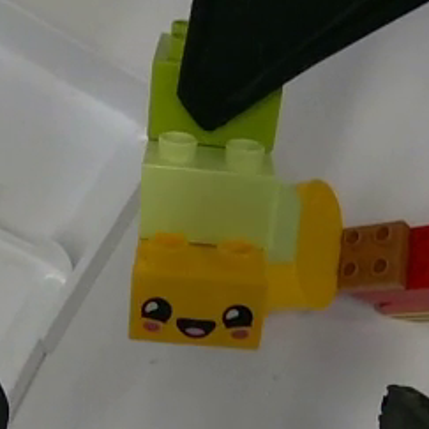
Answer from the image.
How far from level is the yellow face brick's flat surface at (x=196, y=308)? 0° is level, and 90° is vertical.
41 deg
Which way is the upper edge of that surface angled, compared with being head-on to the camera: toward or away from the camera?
Toward
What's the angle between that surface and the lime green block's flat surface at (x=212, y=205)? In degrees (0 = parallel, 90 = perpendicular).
8 deg
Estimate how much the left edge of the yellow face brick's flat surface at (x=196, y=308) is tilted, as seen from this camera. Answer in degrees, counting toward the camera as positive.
-3
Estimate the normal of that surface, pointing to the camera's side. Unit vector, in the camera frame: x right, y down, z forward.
(-0.03, 0.32, -0.95)
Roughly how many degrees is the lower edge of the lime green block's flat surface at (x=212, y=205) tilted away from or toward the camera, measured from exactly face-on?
Away by 10 deg
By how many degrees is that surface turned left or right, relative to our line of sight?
Right by 1 deg
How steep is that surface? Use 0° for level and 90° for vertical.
33 deg
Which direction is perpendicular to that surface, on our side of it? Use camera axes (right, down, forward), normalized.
(0.01, 0.18, -0.98)
